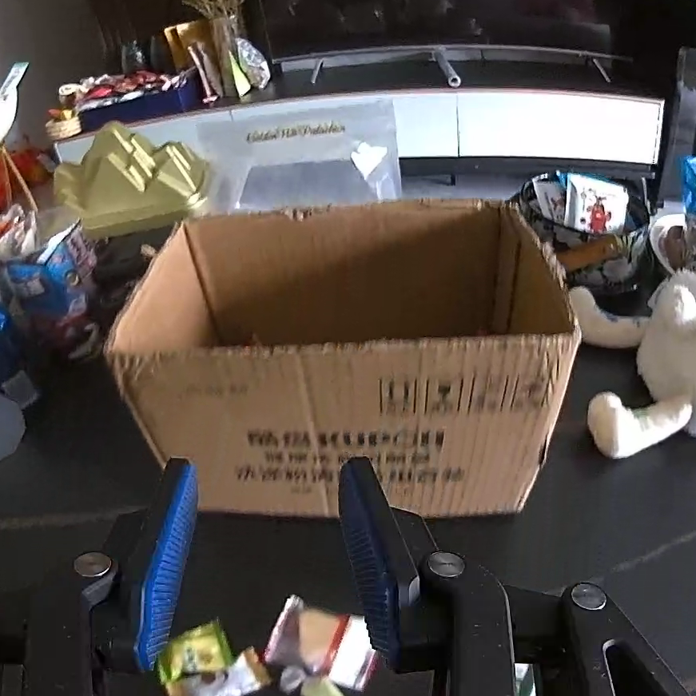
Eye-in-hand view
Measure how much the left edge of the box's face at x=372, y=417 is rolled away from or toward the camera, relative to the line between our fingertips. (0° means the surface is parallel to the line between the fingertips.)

away by 10°

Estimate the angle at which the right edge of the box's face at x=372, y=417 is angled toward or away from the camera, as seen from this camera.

toward by 2°

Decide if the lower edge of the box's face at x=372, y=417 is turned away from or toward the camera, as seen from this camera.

away

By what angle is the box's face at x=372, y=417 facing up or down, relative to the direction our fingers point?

down by 27°

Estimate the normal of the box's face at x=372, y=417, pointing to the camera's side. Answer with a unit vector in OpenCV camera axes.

[-0.05, 0.67, -0.74]

